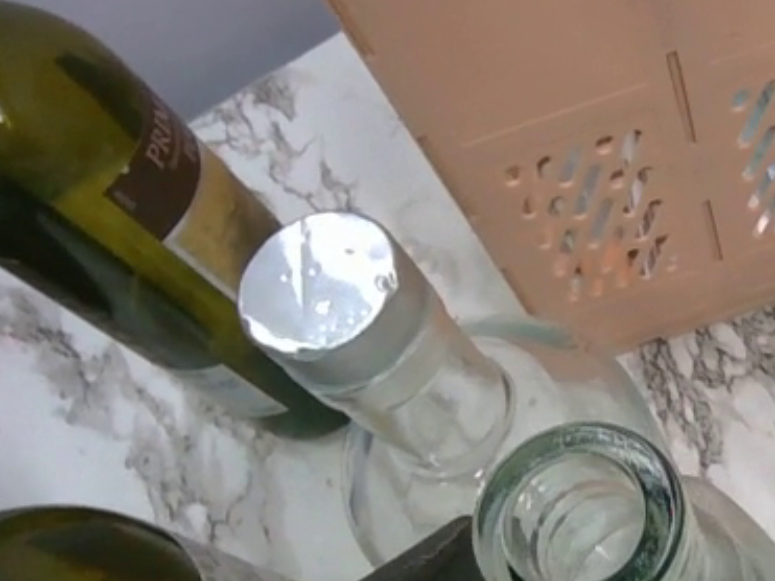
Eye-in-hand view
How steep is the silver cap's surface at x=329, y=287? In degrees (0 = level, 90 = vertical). 2°
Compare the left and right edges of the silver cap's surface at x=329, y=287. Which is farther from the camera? Left
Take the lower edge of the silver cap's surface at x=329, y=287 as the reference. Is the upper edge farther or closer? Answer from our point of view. Farther
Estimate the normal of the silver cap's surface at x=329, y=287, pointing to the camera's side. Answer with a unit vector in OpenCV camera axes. x=-0.39, y=-0.50, z=-0.77
